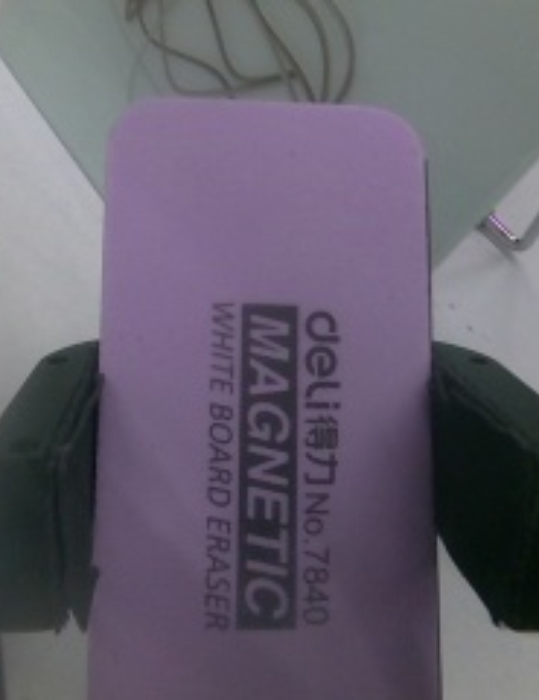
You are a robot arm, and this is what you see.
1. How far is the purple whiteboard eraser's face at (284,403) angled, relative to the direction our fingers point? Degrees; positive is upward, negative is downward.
25
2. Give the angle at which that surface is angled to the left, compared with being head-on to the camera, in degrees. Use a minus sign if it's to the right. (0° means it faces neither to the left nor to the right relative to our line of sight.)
-9
